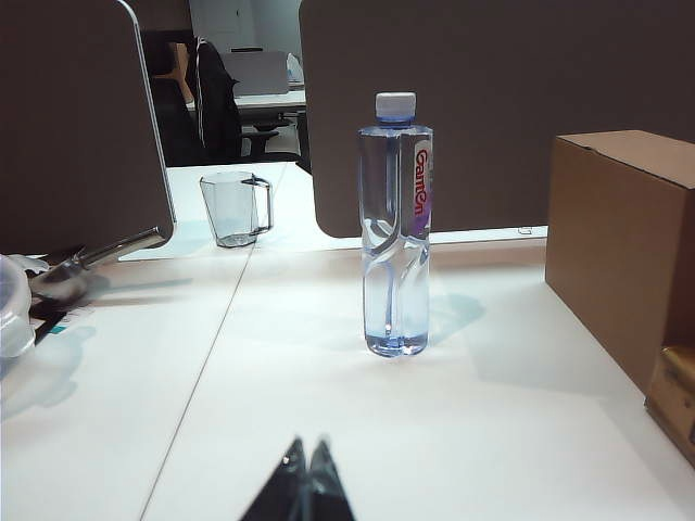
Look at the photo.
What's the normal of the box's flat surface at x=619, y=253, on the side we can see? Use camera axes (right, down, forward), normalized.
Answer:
(-1.00, 0.08, 0.05)
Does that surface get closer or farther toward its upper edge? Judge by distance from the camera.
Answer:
closer
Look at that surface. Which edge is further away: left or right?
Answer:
the left edge
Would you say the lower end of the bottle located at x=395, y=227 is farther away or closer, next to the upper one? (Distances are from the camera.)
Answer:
farther away
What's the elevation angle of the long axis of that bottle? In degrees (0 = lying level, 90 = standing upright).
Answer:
88°
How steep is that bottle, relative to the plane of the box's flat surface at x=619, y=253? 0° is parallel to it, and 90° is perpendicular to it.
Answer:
2°
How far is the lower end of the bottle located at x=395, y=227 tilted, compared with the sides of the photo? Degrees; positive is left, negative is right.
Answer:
-1
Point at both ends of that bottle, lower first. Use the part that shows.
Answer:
x=397, y=356 and x=394, y=93
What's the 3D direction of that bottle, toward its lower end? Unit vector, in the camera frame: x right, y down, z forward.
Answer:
(0.05, 0.91, 0.40)
